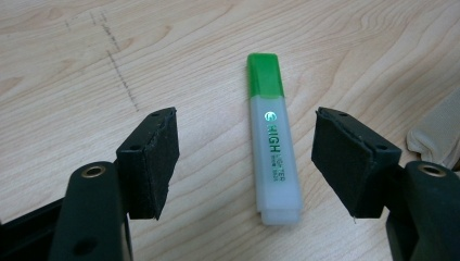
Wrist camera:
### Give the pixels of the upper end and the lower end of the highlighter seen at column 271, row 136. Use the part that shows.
column 261, row 52 and column 281, row 224

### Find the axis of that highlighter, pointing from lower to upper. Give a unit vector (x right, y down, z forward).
[-0.02, -0.89, 0.46]

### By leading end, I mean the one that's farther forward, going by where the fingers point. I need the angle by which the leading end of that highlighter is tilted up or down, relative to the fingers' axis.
45° up

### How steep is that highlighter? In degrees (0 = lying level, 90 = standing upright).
2°

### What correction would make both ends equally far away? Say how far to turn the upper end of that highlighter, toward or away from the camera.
turn it 29° toward the camera

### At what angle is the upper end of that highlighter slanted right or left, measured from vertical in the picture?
7° left

